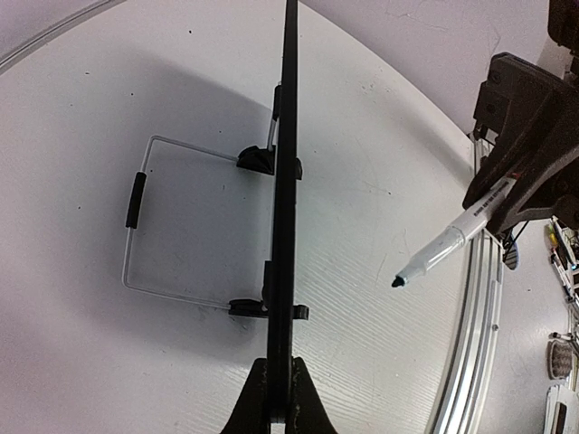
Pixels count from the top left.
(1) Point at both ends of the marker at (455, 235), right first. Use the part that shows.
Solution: (514, 179) and (392, 286)
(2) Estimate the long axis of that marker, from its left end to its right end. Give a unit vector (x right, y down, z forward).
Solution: [0.85, -0.50, 0.19]
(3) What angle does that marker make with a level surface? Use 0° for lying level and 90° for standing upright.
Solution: 22 degrees
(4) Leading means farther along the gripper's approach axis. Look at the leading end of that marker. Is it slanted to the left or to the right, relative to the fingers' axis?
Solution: right
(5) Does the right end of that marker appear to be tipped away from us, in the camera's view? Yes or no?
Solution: yes
